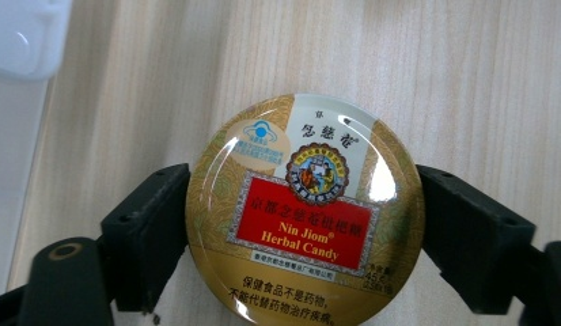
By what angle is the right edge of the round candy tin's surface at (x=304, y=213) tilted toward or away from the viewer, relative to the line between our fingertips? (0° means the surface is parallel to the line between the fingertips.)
2 degrees away
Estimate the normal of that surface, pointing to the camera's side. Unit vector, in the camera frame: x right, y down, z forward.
x=0.06, y=-0.07, z=-1.00
